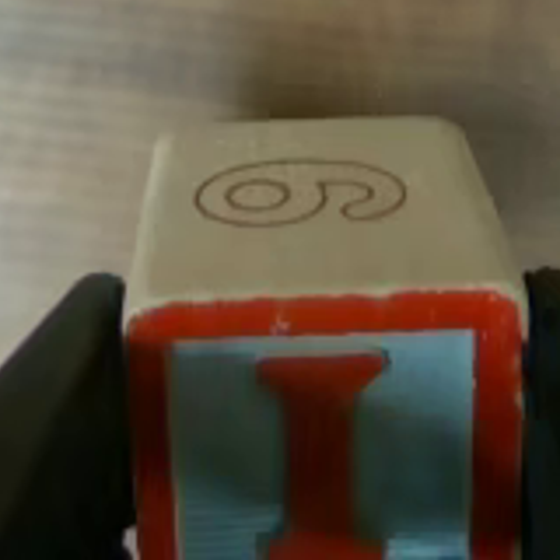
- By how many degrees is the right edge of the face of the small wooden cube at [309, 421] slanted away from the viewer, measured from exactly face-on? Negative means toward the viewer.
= 2
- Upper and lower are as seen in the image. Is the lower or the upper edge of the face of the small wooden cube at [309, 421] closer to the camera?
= the upper edge
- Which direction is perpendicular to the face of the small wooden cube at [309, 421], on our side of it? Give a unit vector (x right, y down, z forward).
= (0.01, 0.47, -0.89)
